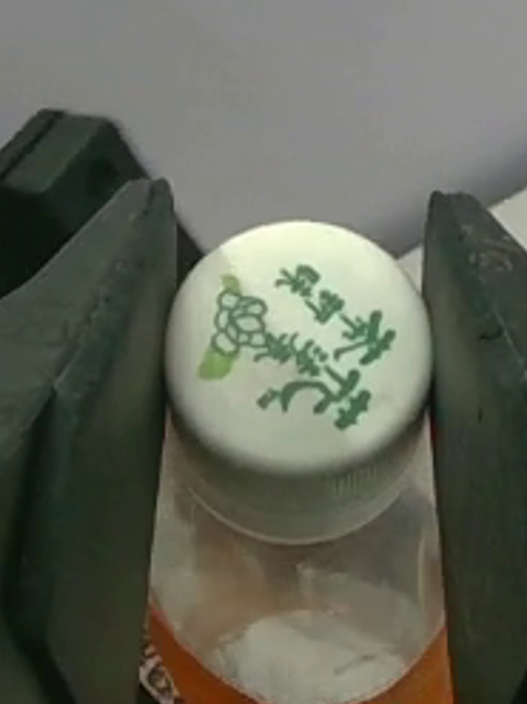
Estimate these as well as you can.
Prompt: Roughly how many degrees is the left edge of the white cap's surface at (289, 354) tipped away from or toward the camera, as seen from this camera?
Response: Away from the camera by 4°.

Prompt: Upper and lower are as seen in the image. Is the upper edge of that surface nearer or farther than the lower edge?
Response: Farther.

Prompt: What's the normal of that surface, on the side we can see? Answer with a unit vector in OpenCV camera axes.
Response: (-0.09, -0.26, -0.96)

